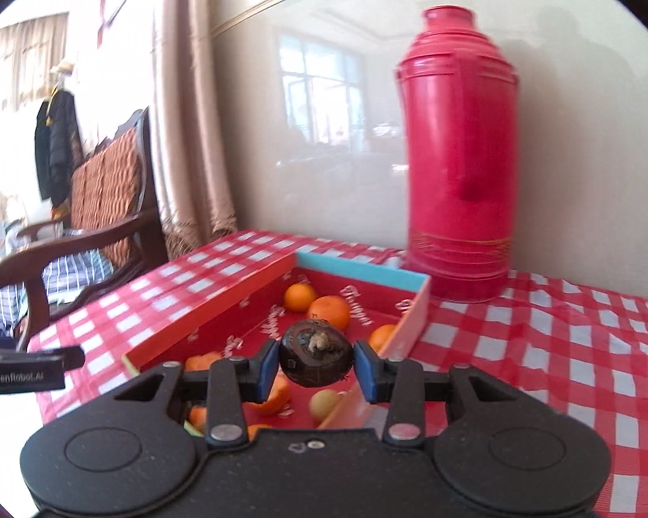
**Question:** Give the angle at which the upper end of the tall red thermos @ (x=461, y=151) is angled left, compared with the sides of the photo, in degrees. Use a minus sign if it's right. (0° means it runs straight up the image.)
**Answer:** 3

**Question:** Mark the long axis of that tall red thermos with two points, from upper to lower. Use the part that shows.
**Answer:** (x=441, y=5) and (x=454, y=301)

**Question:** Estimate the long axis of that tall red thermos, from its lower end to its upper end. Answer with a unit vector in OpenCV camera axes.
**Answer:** [-0.12, -0.91, -0.40]

